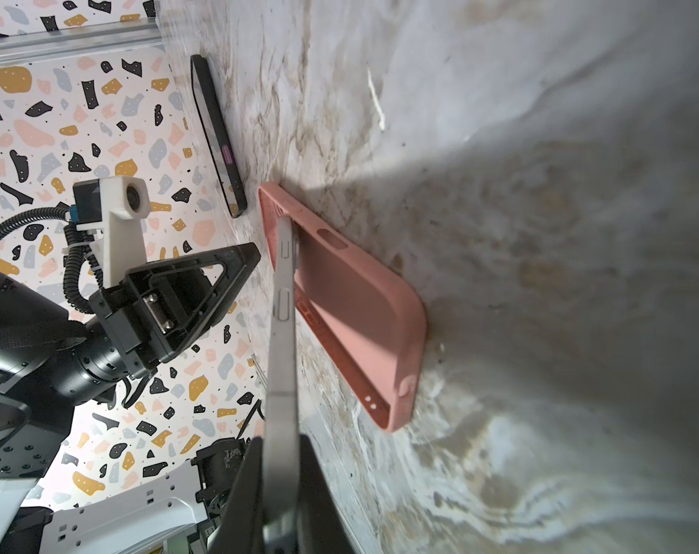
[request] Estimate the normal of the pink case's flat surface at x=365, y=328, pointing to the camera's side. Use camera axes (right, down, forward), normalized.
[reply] (-0.84, 0.31, -0.45)
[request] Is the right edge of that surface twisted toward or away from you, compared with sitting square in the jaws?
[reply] toward
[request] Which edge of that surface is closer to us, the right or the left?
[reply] right
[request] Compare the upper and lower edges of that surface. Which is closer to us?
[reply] upper
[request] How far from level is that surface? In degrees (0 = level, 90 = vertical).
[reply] 1 deg
